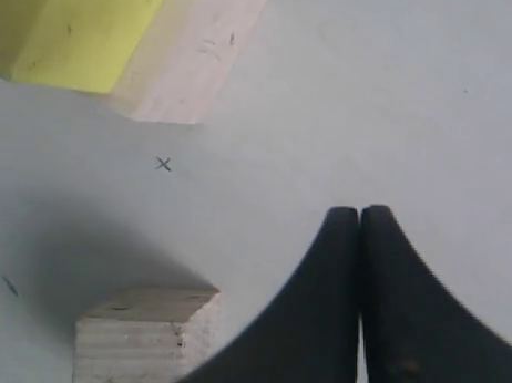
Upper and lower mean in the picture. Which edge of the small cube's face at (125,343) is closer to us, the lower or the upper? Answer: Upper
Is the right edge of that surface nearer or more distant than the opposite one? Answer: Nearer
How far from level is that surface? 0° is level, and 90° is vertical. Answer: 0°
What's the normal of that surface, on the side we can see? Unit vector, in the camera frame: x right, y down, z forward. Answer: (-0.26, 0.09, -0.96)
